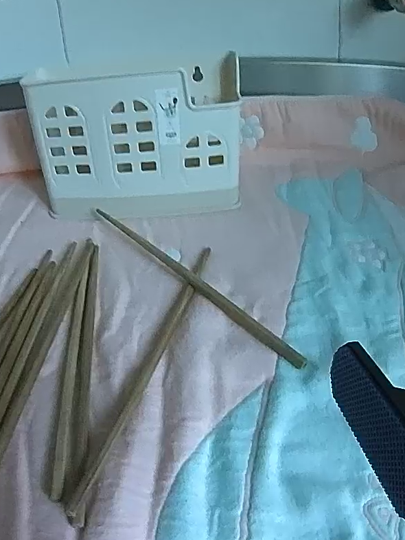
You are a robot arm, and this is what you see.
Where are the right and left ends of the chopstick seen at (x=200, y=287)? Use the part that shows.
(x=304, y=365) and (x=97, y=207)

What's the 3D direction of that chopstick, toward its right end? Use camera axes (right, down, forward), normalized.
x=0.68, y=0.49, z=-0.54

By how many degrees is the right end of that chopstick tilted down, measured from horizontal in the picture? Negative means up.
37

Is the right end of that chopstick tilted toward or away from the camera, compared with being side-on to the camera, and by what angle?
toward by 35 deg

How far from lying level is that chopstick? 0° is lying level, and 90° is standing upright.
2 deg

